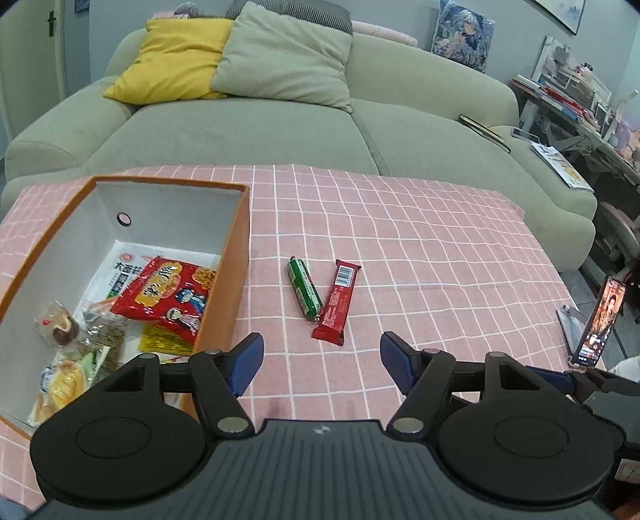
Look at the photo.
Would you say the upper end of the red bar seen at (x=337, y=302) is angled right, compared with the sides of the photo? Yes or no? yes
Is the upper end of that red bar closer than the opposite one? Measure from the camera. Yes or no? no
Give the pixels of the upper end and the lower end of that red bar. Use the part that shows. (x=348, y=261) and (x=326, y=342)
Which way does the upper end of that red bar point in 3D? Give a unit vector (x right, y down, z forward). [0.25, -0.68, 0.68]
